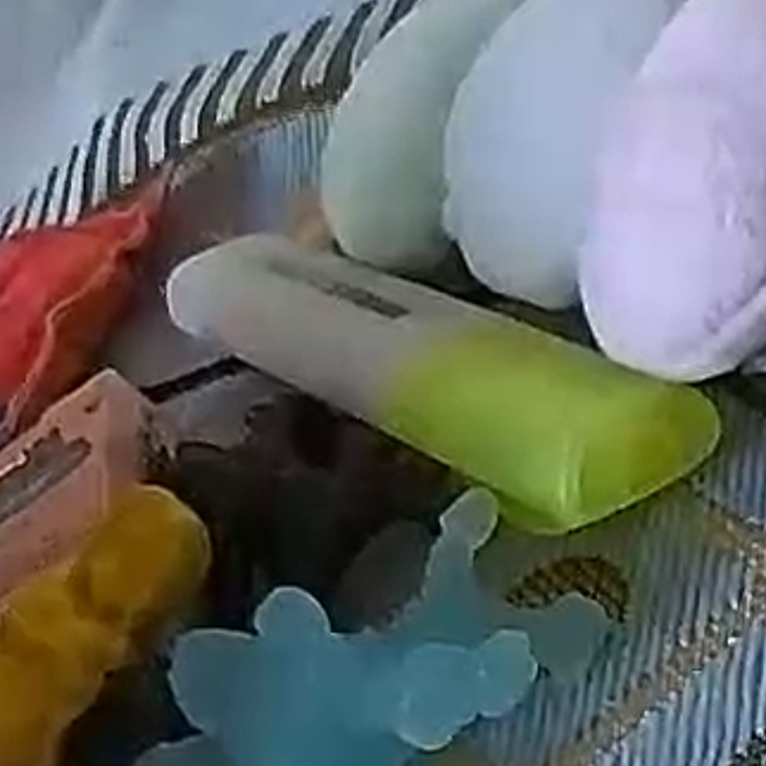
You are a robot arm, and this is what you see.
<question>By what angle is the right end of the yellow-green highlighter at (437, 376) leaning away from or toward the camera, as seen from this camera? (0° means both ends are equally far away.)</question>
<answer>55° toward the camera</answer>
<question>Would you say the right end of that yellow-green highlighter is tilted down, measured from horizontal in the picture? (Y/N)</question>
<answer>Y</answer>
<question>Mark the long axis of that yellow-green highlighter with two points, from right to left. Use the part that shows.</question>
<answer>(698, 494) and (179, 257)</answer>
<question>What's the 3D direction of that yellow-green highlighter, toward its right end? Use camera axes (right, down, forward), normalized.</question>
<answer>(0.53, 0.26, -0.81)</answer>
